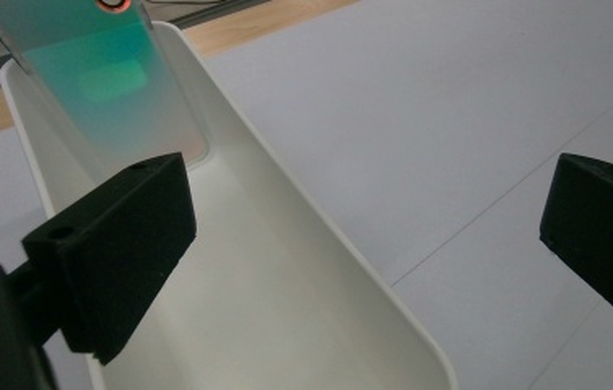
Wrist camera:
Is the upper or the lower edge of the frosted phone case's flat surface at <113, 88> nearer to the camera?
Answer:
The upper edge.
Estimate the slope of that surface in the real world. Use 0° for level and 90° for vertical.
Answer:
70 degrees.
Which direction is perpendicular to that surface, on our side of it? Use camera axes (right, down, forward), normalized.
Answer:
(0.49, 0.44, -0.75)
